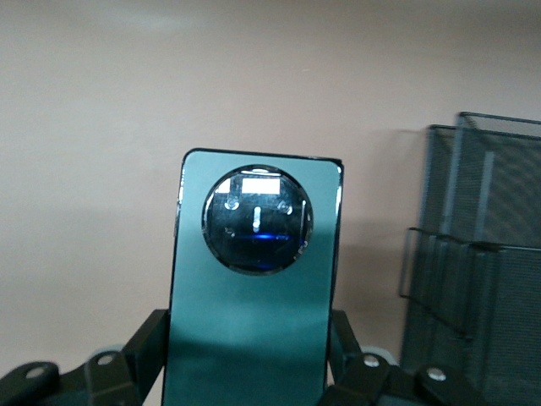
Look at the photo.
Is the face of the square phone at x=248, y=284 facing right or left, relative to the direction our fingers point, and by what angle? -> 0 degrees
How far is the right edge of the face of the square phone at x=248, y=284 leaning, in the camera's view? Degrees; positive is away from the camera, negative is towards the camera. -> -4
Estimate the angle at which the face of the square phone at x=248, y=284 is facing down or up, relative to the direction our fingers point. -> Up by 7 degrees
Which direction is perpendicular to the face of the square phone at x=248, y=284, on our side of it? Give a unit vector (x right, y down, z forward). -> [0.00, -0.01, -1.00]
